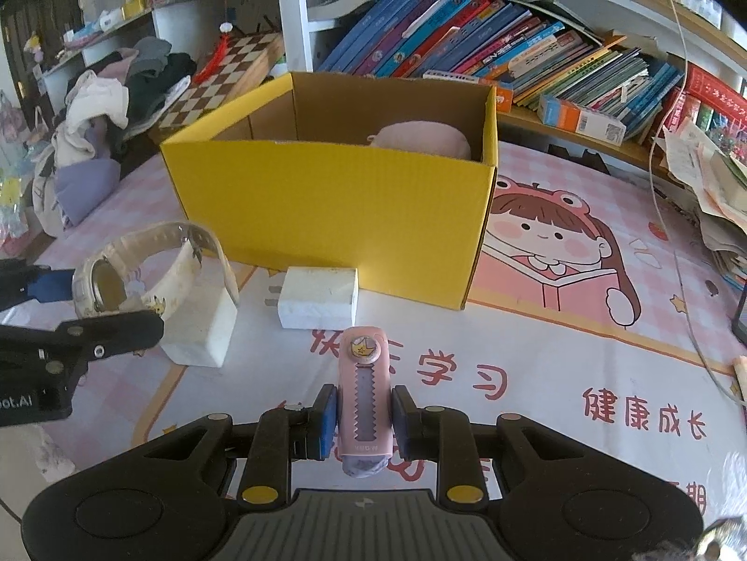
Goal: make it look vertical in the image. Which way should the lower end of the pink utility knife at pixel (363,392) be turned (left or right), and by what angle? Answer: 0°.
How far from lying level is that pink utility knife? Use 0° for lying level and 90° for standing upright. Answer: 8°.
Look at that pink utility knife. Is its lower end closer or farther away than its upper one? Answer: Closer.
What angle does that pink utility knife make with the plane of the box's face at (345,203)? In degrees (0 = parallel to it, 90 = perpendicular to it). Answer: 71°.
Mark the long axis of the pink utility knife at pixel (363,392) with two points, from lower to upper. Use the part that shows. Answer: (363,458) and (364,326)
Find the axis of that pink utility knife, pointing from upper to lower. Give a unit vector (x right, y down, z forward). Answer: [0.01, 0.81, -0.59]
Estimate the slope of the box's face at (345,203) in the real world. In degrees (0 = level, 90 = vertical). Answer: 90°.
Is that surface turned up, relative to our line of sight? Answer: No.
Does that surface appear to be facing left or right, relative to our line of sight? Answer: Left.
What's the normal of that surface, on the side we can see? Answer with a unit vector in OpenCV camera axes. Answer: [-0.29, 0.69, -0.66]
